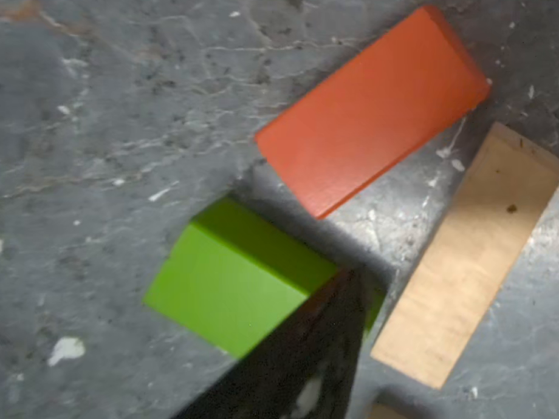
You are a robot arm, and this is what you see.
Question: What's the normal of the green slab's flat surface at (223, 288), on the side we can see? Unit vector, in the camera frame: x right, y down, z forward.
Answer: x=-0.45, y=0.42, z=-0.79

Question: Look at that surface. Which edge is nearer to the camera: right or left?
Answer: the right edge

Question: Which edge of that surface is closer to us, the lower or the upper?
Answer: the upper edge

